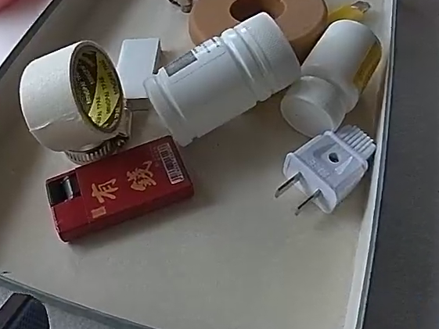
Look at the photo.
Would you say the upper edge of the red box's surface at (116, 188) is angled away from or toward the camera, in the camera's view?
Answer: away
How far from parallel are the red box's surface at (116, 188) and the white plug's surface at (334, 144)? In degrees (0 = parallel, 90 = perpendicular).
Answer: 8 degrees
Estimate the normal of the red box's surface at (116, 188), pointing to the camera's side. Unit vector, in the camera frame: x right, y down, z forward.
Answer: [-0.04, -0.54, -0.84]
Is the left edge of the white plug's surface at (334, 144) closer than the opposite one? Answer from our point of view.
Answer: yes
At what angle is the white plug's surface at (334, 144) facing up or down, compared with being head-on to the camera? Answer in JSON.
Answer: {"direction": "up", "degrees": 39}
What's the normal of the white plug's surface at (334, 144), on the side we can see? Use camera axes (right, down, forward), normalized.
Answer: [0.09, -0.57, -0.82]
